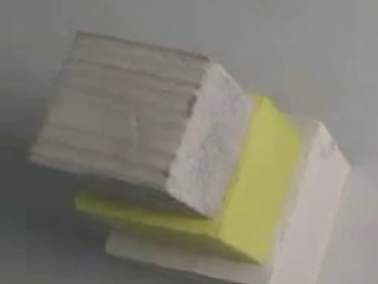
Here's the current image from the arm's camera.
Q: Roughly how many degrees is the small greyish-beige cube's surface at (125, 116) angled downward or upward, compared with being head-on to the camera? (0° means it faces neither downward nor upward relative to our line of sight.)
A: 19 deg upward
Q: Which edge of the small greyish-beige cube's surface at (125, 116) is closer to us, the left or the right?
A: the right edge
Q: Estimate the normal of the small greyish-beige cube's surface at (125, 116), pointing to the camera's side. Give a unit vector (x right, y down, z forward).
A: x=-0.36, y=-0.27, z=-0.89
